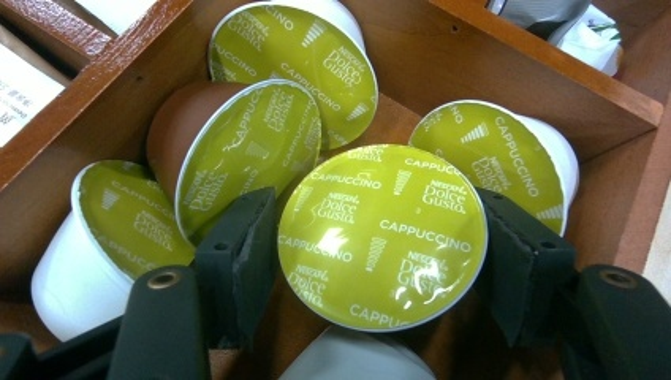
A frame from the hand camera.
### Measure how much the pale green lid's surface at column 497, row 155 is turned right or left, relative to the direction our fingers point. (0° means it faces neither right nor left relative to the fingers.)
Left by 45°

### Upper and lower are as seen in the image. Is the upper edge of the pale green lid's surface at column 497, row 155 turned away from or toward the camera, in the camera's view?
Toward the camera

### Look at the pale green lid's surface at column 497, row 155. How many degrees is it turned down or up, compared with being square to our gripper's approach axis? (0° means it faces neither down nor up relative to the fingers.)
Down by 9°

